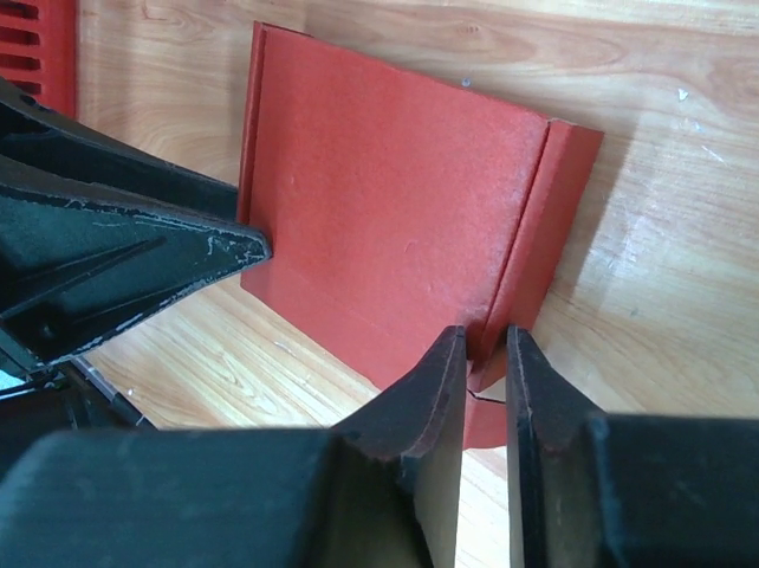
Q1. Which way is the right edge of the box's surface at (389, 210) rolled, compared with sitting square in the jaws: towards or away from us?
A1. Towards.

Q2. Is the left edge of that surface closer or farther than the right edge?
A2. Farther.

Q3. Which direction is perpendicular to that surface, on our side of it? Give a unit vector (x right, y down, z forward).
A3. (-0.71, 0.16, -0.69)

